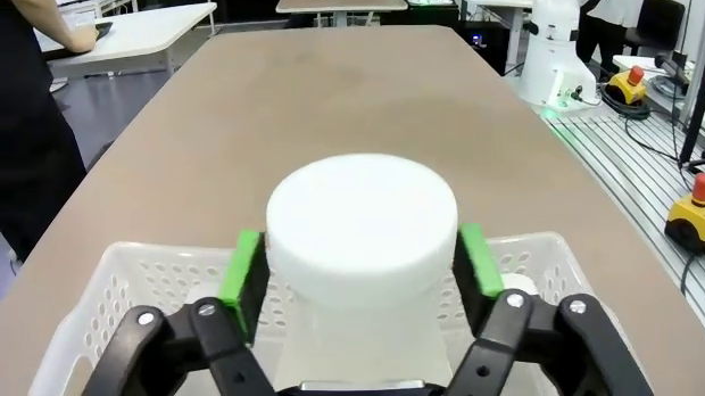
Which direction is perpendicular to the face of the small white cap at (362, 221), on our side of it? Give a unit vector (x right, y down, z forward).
(-0.04, -0.76, -0.64)
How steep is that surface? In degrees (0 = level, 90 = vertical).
3°
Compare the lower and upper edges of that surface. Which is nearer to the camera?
lower
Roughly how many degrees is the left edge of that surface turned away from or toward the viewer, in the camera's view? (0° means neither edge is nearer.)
away by 2°
